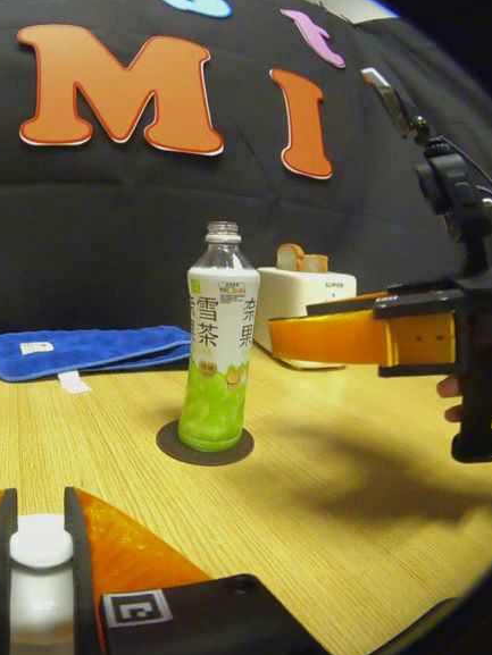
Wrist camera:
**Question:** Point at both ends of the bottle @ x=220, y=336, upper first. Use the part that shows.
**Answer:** x=219, y=221 and x=206, y=451

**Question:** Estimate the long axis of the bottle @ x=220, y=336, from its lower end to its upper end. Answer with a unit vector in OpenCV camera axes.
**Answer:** x=0.07, y=-0.96, z=-0.28

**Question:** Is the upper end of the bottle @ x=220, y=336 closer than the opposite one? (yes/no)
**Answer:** Yes.

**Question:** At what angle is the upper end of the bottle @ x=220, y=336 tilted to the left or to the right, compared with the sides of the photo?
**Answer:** 3 deg to the right.

